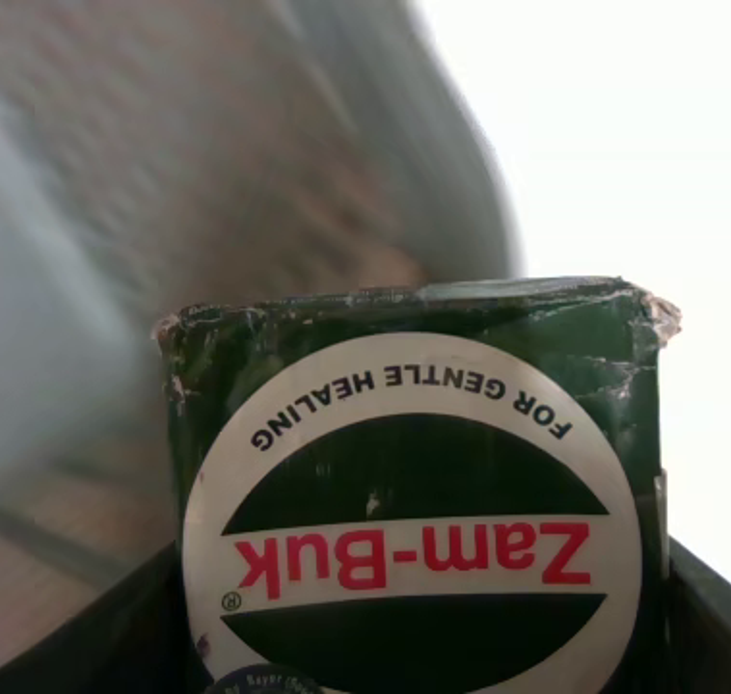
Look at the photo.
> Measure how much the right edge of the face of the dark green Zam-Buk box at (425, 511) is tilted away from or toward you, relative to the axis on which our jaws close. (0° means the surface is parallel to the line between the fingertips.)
4° toward.
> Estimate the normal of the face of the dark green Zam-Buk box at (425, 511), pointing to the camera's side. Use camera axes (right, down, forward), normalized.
(-0.13, 0.00, -0.99)
